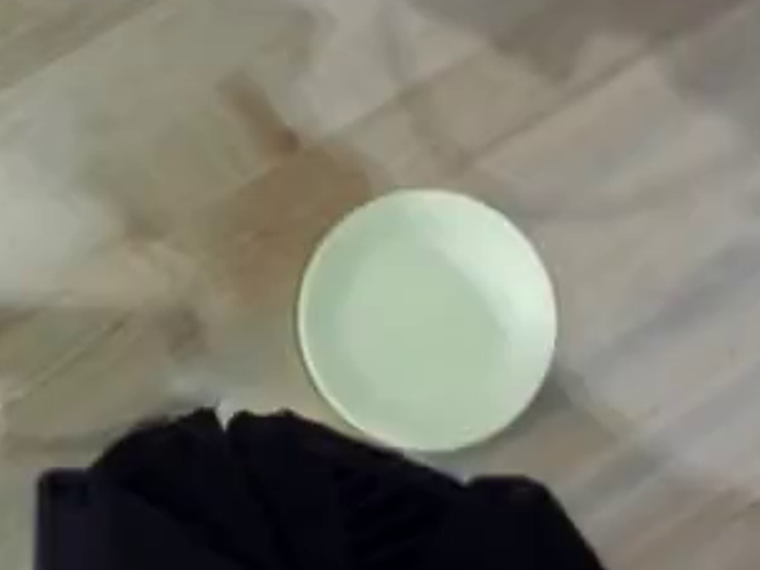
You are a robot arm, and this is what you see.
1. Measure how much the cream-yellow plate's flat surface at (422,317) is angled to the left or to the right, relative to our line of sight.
Right by 25°.
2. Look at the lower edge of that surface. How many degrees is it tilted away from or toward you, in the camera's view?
Toward by 6°.
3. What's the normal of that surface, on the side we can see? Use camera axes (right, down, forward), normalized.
x=0.38, y=-0.13, z=-0.91
